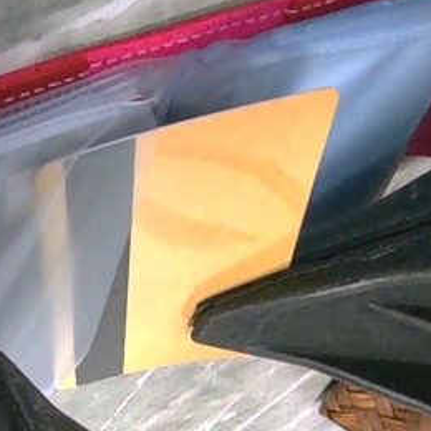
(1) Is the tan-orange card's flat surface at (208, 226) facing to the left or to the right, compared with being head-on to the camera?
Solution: Right.
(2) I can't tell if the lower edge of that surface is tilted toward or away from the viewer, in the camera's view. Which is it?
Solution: Away.
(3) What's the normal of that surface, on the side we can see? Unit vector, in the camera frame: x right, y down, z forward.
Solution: x=0.38, y=0.69, z=-0.62
